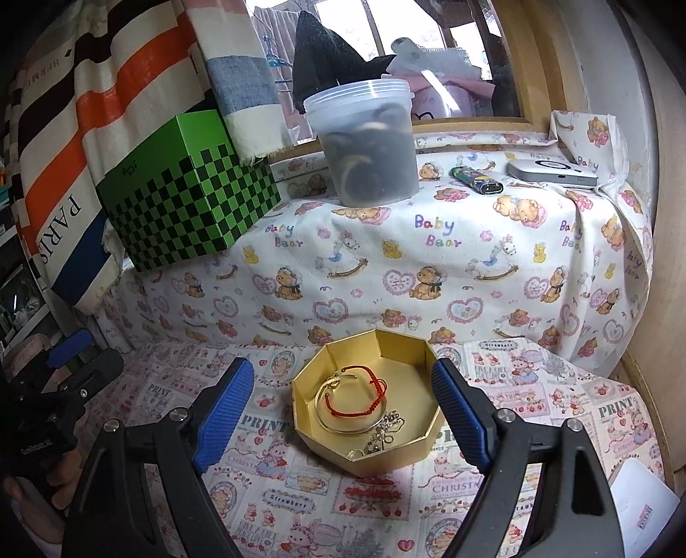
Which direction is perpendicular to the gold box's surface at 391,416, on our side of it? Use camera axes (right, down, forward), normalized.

[-0.22, -0.86, -0.47]

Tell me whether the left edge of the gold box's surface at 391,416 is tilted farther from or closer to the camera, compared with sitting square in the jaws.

farther

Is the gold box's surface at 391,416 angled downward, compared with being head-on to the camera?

nope

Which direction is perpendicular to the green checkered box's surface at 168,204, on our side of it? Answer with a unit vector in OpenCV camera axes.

[-0.17, 0.58, -0.80]

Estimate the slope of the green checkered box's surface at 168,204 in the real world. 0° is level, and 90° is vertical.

87°

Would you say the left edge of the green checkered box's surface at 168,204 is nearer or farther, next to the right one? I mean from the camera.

farther

